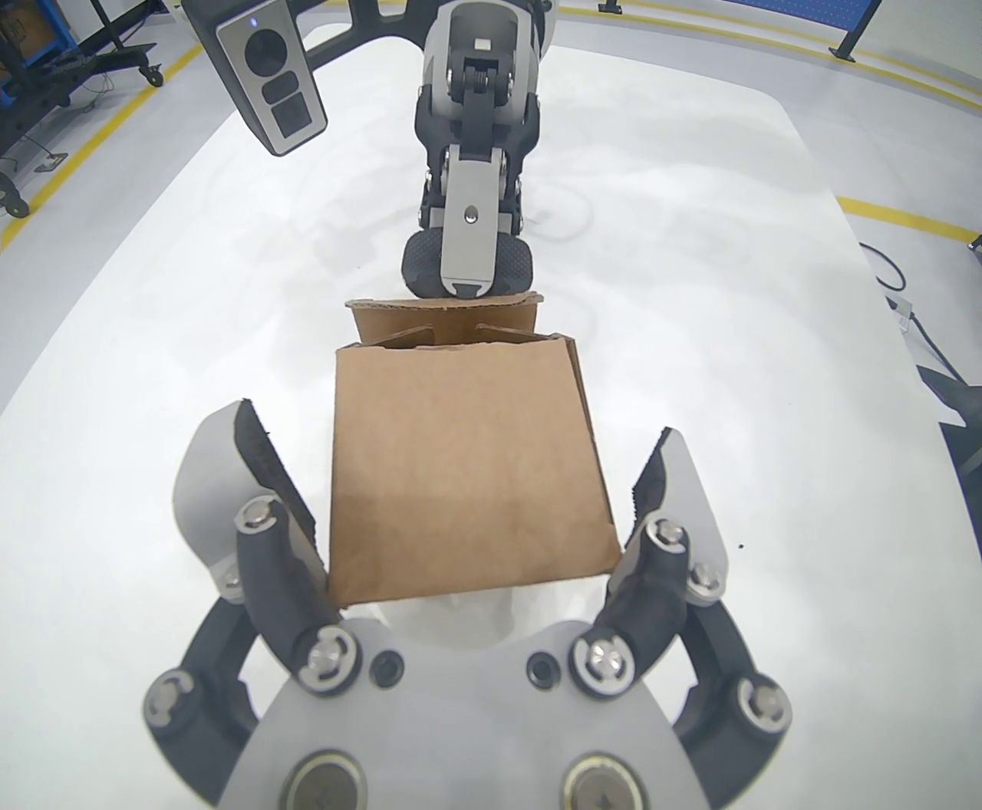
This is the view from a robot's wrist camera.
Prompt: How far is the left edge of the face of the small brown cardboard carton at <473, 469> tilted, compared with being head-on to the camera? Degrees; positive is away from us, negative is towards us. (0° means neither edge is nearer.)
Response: -4

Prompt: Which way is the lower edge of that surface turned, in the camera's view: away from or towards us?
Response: towards

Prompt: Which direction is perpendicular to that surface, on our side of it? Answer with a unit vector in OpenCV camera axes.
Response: [0.10, -0.47, -0.88]

